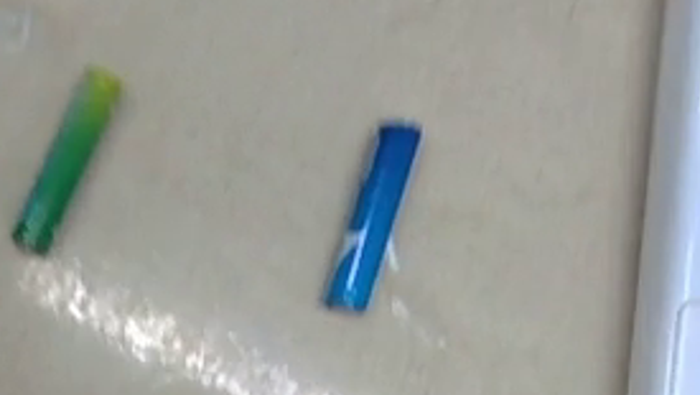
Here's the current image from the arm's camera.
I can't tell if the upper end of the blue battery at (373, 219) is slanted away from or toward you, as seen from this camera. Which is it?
away from me
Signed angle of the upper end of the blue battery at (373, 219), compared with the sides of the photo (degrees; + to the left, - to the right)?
-17
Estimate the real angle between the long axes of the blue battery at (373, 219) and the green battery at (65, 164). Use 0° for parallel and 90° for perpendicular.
12°
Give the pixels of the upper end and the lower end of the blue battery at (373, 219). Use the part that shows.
(404, 122) and (345, 310)
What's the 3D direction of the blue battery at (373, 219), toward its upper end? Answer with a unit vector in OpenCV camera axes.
(0.23, -0.94, 0.25)
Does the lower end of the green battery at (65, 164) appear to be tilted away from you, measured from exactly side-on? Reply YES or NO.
NO
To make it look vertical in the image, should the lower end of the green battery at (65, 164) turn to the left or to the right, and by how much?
turn it 25° to the right
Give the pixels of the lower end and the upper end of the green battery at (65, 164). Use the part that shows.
(25, 250) and (108, 71)
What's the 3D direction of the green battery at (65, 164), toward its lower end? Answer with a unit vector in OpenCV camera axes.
(-0.42, 0.86, -0.28)
